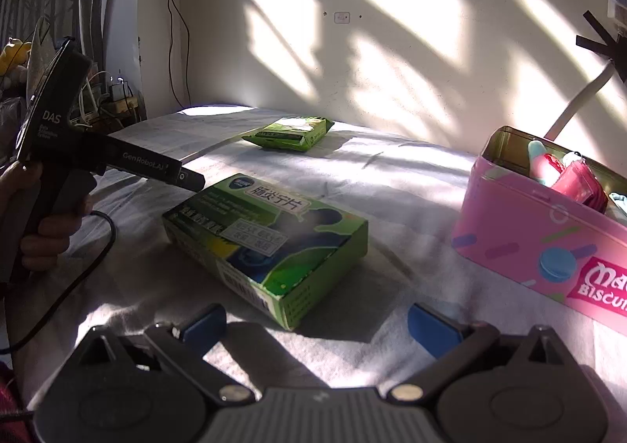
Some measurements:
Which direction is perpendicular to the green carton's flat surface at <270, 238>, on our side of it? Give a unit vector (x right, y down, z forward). x=-0.04, y=-0.81, z=-0.58
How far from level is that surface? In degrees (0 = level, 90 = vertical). 5 degrees
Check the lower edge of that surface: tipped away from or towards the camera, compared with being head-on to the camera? Towards the camera
